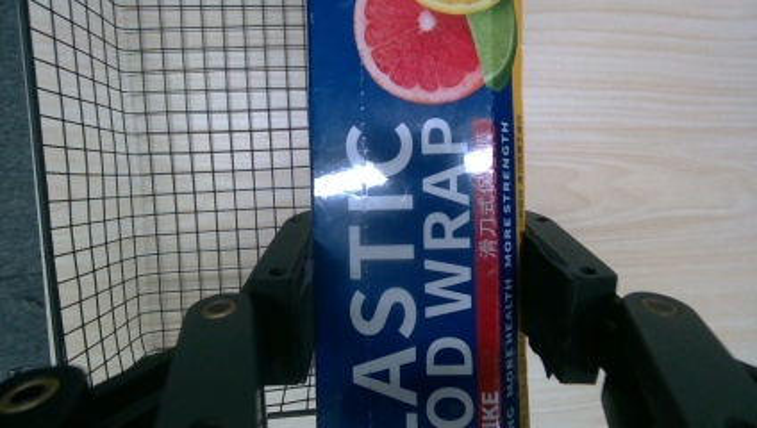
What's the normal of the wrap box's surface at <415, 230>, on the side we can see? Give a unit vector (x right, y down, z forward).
(0.01, -0.01, -1.00)

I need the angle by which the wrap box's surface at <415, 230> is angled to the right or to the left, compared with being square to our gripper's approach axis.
right by 1°

